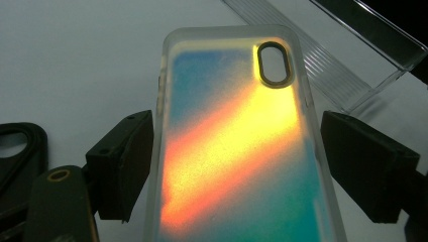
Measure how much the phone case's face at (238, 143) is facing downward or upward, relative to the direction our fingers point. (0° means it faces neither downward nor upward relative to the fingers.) Up by 37 deg.
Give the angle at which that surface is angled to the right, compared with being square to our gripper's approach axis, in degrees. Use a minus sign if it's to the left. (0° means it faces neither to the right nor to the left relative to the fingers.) -5
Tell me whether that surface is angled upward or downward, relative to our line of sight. Up.
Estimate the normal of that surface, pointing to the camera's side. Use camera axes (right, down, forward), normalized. (-0.07, -0.34, -0.94)
